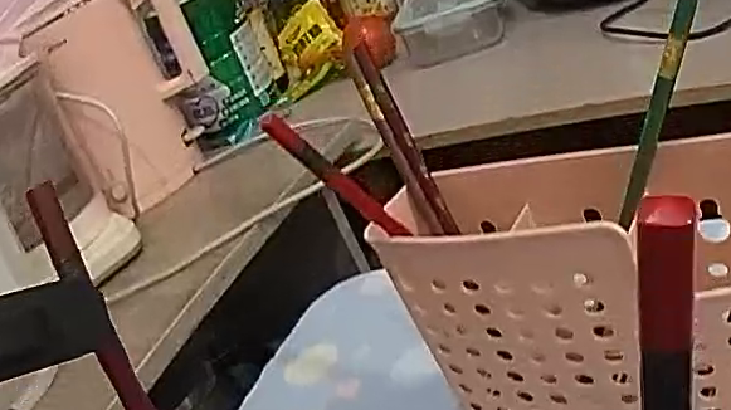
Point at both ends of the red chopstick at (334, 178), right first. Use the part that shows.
(406, 238) and (262, 116)
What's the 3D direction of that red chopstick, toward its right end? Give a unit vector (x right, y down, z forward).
(0.70, 0.56, 0.45)
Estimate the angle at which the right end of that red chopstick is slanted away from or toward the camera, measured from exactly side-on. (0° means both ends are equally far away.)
away from the camera by 24°
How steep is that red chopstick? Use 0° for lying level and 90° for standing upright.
67°
